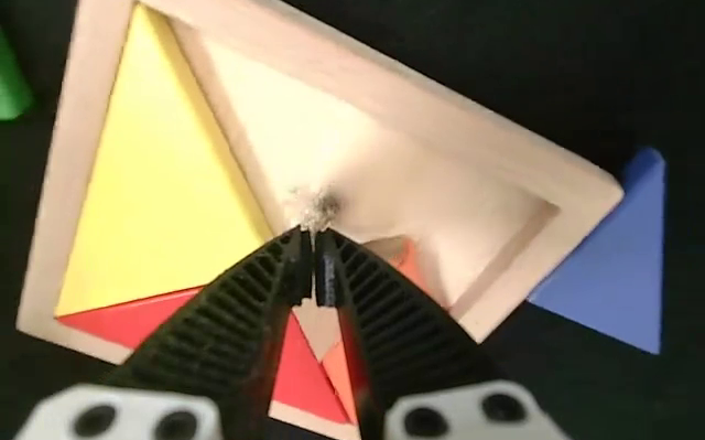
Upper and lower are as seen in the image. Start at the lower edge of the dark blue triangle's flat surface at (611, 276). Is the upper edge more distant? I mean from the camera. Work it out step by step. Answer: Normal (right, down, forward): [-0.02, 0.57, -0.82]
Result: no
